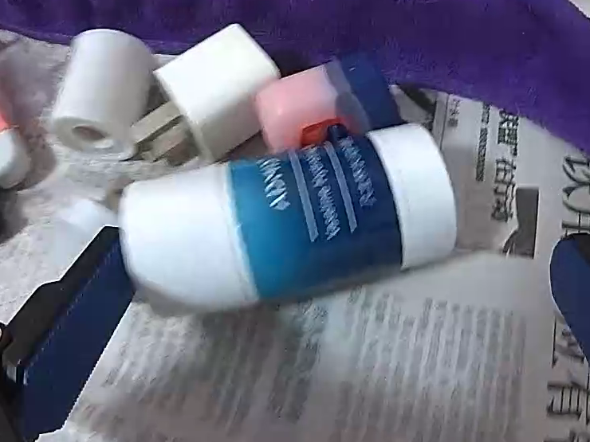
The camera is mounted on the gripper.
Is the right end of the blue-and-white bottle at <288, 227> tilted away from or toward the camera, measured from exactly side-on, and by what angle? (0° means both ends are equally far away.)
away by 1°
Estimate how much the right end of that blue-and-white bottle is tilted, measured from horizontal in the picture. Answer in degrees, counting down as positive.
-13
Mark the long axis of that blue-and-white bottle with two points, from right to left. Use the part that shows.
<452, 185> and <122, 260>
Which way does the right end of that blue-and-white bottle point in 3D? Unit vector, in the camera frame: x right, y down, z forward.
[0.97, -0.23, 0.03]
